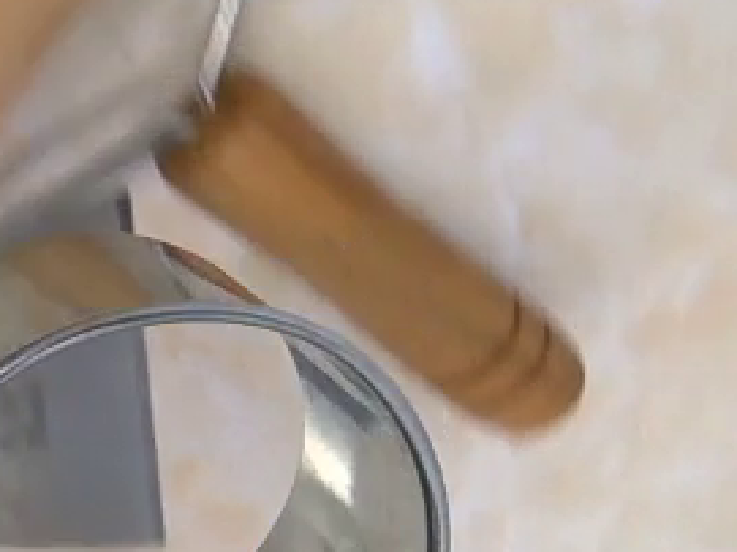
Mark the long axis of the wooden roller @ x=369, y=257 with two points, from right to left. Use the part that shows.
x=562, y=416 and x=192, y=112
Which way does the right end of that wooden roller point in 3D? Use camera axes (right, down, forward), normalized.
[0.61, 0.53, 0.59]
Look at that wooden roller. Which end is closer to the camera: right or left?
The left end.
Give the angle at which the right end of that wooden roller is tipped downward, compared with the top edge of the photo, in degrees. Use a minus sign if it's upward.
39
